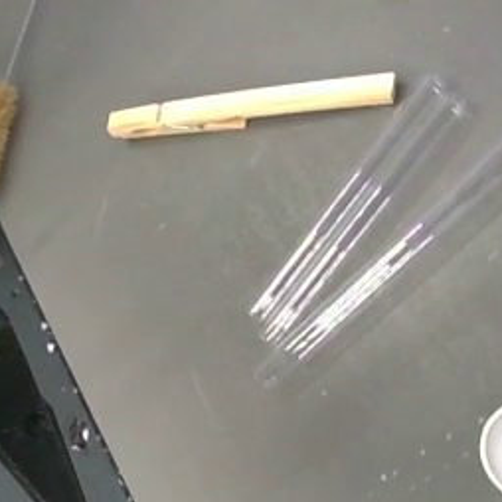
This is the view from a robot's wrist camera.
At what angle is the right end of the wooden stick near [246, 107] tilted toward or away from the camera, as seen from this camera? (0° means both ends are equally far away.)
27 degrees toward
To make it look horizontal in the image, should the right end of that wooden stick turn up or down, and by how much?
Turn it 8 degrees down
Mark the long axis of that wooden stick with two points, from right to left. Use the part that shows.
[394, 85] and [107, 128]
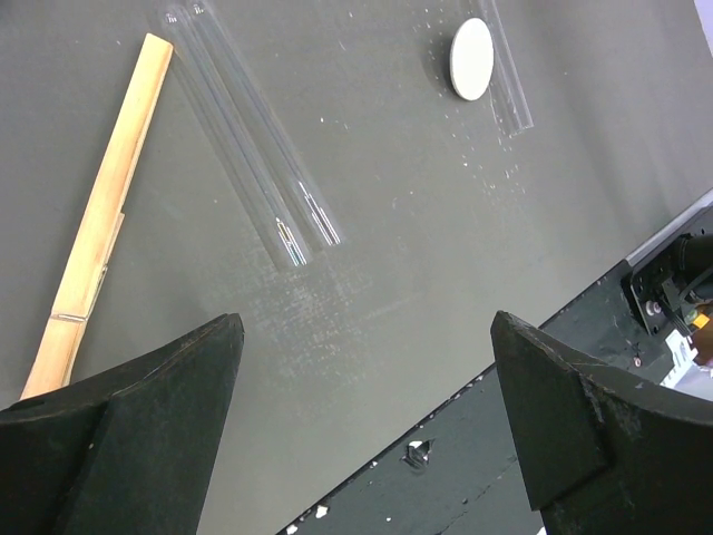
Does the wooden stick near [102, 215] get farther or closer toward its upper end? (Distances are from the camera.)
Farther
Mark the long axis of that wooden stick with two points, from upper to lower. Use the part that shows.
[160, 39] and [43, 400]
